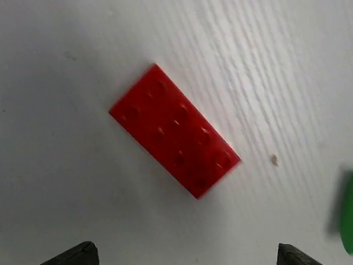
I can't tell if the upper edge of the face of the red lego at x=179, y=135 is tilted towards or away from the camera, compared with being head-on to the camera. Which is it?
Towards.
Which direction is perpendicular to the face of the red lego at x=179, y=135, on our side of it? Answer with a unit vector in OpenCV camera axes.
x=0.10, y=0.24, z=-0.96
